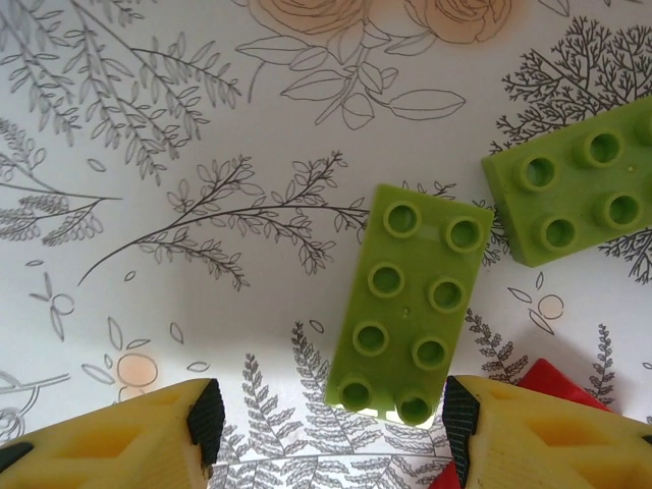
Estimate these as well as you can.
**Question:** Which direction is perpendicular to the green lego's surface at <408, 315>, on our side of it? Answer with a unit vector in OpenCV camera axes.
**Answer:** (-0.05, 0.10, -0.99)

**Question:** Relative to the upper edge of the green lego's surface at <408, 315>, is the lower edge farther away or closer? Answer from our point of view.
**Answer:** farther away

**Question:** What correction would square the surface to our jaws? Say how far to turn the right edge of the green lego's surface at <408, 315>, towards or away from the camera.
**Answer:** turn it 3° away from the camera

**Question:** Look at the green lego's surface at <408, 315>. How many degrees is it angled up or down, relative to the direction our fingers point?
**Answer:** 19° up

